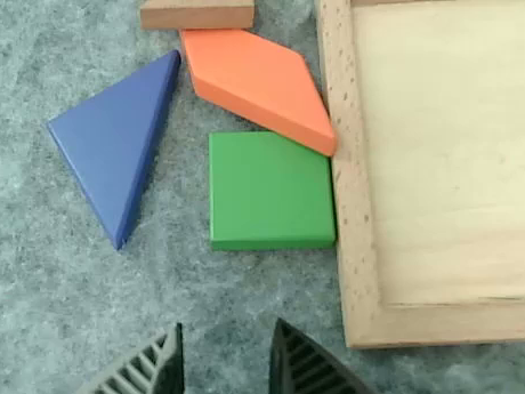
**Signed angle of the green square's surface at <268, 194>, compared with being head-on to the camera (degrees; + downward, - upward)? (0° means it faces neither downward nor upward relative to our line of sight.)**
-22

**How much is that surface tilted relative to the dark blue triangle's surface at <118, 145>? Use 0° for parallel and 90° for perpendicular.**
2°

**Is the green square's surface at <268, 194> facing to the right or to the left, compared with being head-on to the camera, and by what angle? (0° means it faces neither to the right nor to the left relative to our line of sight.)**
3° right

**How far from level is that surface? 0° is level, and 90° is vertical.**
4°

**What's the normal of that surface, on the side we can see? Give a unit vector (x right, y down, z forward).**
x=0.04, y=-0.36, z=-0.93

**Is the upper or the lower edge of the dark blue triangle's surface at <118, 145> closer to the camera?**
lower

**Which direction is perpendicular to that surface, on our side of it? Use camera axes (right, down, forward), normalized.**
x=0.02, y=-0.34, z=-0.94

